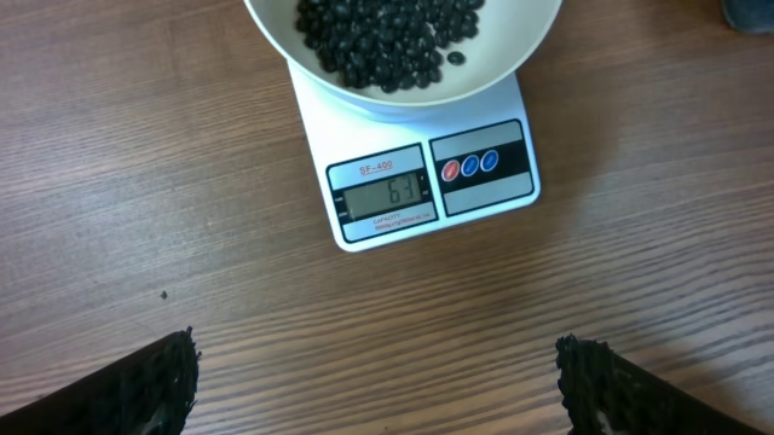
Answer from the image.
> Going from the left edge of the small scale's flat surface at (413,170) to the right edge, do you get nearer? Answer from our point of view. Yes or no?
No.
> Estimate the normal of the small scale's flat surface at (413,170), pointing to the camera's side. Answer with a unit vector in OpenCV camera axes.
(0.10, 0.08, -0.99)
